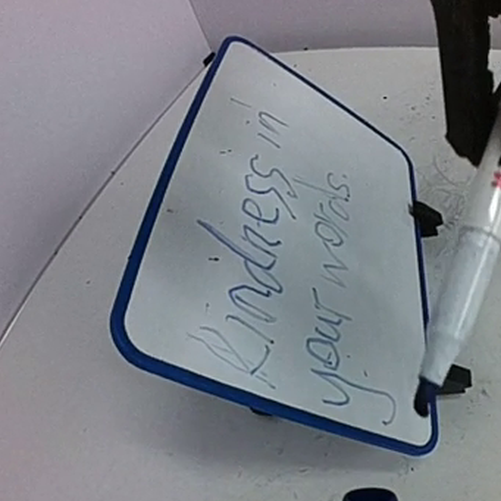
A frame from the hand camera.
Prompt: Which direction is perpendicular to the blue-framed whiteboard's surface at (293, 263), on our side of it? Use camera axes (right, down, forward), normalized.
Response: x=0.54, y=-0.47, z=-0.69

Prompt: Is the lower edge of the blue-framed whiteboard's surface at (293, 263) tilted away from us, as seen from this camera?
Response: no

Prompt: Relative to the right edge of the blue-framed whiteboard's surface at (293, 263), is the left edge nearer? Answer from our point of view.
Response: yes

